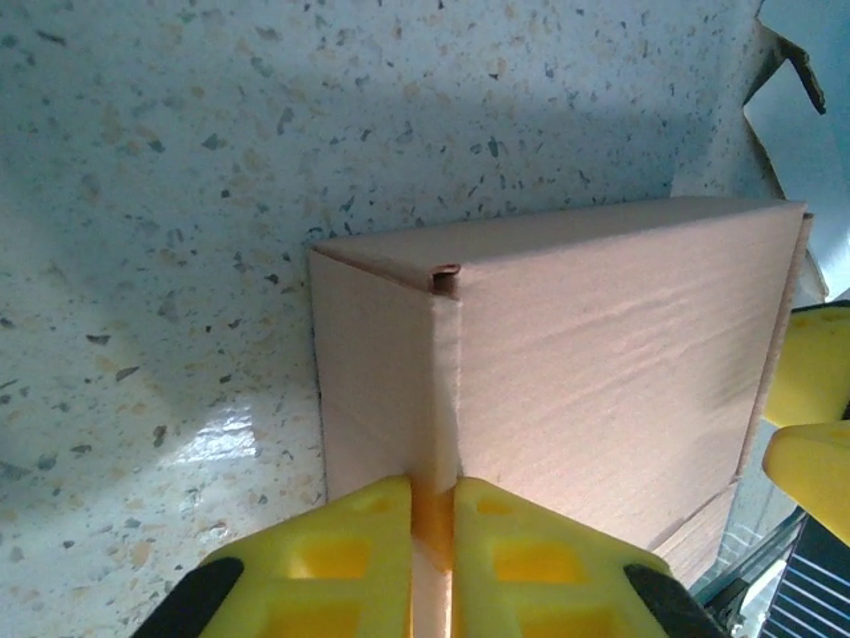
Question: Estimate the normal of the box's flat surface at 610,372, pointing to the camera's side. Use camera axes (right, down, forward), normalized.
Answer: [0.61, 0.27, -0.75]

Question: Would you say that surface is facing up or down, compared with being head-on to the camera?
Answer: Down.

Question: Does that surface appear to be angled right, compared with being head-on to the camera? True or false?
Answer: True.

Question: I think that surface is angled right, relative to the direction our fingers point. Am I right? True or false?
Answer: True.

